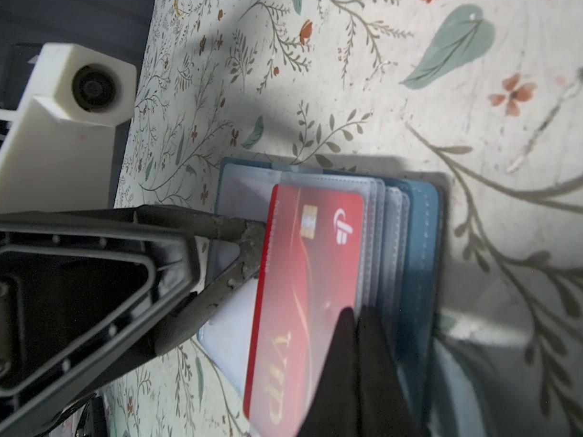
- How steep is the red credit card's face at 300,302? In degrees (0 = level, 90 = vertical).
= 2 degrees
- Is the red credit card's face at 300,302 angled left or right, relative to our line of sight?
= left
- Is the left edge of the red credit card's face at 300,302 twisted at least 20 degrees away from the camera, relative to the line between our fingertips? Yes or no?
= yes
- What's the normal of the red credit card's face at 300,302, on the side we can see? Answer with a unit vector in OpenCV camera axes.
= (-0.83, -0.06, -0.56)
